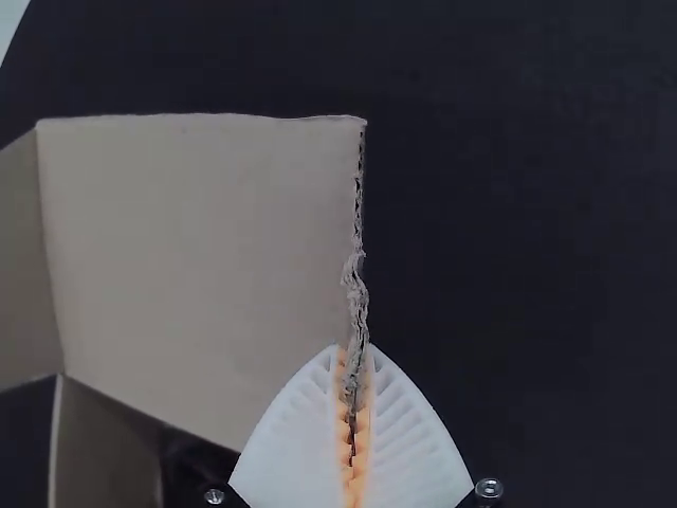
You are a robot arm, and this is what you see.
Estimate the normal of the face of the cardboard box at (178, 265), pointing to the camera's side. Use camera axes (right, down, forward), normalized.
x=-0.43, y=0.23, z=-0.87
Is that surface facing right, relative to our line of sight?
No.
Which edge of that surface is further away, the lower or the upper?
Lower.
